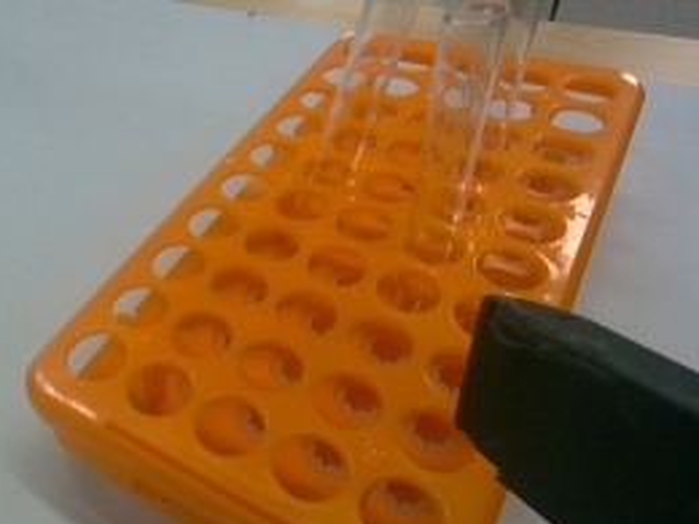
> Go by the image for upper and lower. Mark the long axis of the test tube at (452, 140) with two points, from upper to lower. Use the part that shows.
(477, 2) and (431, 262)
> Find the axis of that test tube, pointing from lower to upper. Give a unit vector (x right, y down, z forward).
x=0.02, y=-0.72, z=-0.69
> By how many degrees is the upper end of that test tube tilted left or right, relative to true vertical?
7° left
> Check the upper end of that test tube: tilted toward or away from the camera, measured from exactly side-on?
toward
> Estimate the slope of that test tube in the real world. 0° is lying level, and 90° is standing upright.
83°
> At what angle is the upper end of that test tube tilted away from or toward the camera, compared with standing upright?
2° toward
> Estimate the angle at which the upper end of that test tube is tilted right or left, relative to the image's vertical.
10° right
